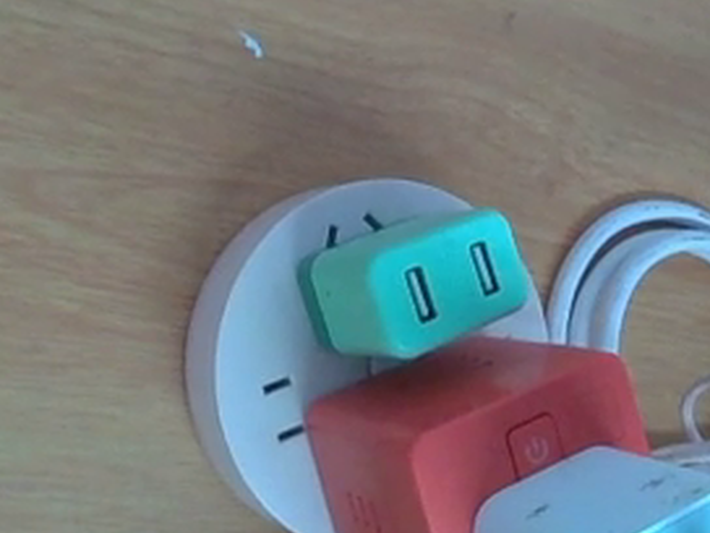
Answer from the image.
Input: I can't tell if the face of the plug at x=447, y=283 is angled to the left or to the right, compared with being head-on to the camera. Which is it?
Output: Right
